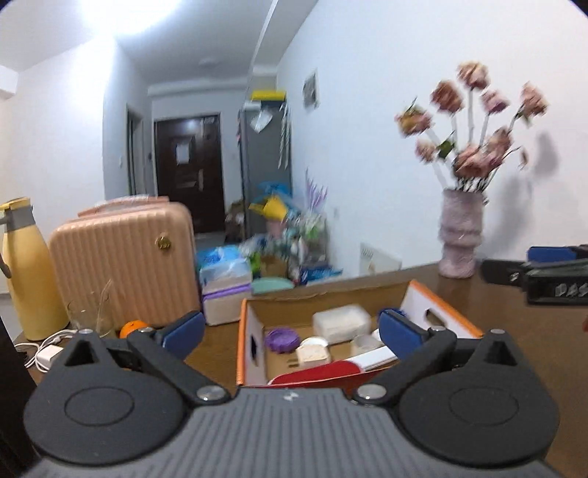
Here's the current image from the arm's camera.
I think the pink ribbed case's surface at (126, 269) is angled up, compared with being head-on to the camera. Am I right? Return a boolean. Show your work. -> Normal (right, down, forward): [0.34, 0.18, -0.92]
Result: False
